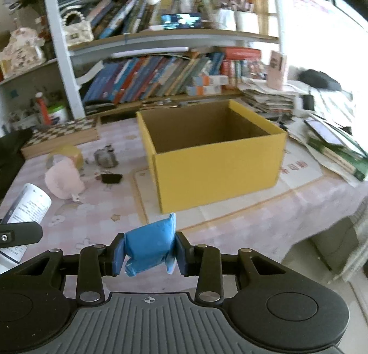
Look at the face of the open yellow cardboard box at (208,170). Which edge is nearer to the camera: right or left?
the left edge
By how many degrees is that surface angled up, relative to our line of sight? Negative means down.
-36
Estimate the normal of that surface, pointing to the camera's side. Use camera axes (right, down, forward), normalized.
[0.29, 0.57, -0.77]
